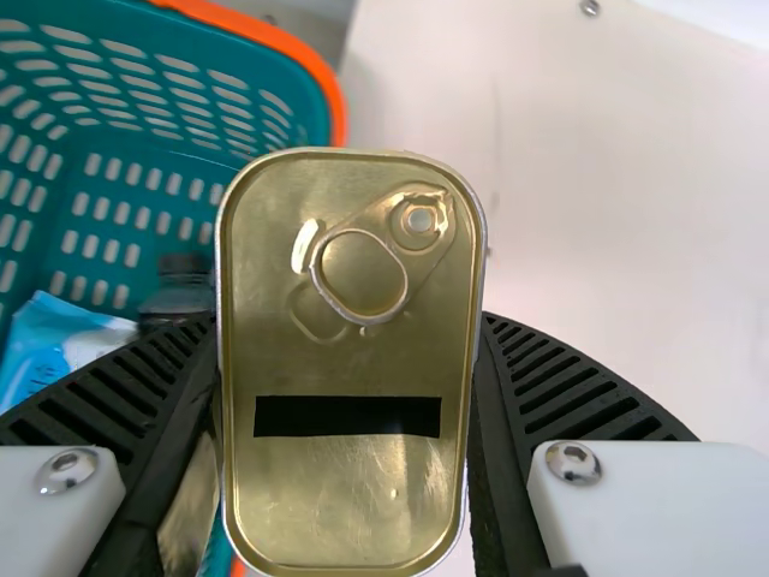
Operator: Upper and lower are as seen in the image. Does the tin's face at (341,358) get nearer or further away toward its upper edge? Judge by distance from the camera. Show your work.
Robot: Normal (right, down, forward): [0.07, 0.12, -0.99]
Result: nearer
